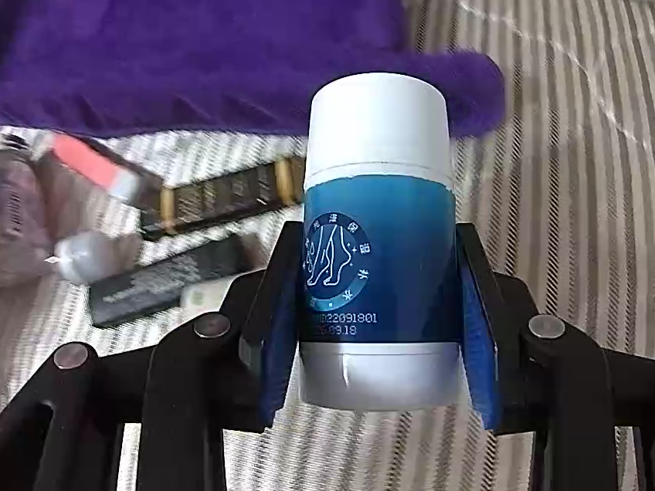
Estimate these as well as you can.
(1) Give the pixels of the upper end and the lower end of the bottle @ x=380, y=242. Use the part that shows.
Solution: x=378, y=73 and x=381, y=410
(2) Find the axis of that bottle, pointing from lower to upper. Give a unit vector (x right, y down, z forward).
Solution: (0.03, -0.99, 0.17)
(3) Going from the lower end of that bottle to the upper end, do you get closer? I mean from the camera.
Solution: No
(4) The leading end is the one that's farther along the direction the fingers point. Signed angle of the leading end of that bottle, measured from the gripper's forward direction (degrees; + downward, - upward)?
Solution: -50
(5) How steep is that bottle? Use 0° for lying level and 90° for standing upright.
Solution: 8 degrees
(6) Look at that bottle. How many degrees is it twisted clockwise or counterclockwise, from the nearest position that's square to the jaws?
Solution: CCW by 1 degree
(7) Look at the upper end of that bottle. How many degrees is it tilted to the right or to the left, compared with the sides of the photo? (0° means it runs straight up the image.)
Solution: 0 degrees
